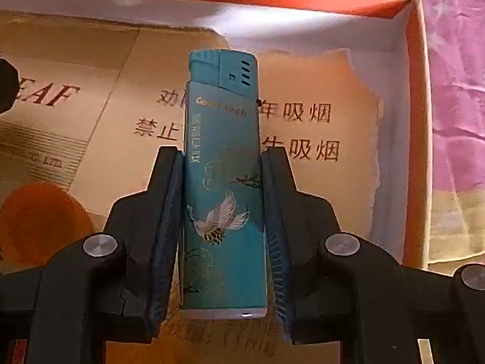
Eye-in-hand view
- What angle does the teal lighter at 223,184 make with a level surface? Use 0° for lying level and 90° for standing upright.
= 1 degree
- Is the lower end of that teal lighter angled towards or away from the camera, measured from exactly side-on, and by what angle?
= towards by 21 degrees
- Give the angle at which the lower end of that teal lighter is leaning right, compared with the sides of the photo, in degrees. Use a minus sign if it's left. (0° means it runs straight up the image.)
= 0
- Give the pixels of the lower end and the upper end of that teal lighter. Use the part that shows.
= 223,318 and 223,49
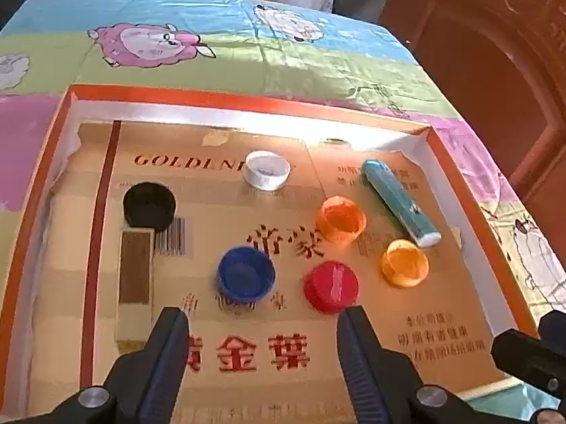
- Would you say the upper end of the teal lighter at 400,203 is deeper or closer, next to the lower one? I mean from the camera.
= deeper
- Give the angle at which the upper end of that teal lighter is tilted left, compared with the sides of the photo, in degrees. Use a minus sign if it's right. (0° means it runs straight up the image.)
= 38
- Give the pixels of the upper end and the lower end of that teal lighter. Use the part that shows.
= 366,160 and 434,247
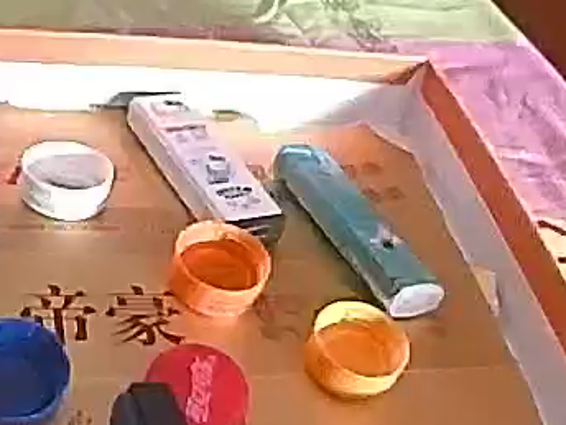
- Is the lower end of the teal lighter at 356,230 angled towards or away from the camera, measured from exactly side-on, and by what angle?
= towards by 37 degrees
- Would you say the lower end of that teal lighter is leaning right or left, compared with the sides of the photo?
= right
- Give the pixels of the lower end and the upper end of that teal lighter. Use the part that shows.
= 427,317 and 284,145
